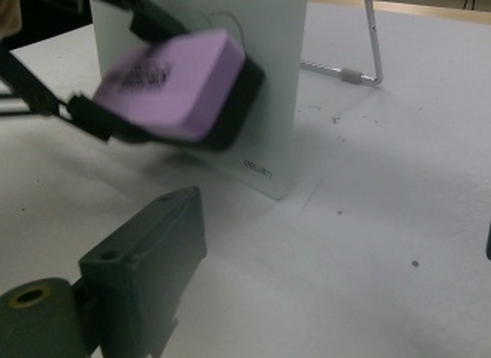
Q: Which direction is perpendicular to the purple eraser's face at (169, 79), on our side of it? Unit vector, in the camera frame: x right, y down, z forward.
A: (-0.63, -0.39, -0.67)
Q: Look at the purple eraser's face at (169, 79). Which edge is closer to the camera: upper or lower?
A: lower
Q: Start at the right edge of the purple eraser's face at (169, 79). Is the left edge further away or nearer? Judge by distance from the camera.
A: further away
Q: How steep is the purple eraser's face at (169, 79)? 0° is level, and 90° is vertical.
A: 30°
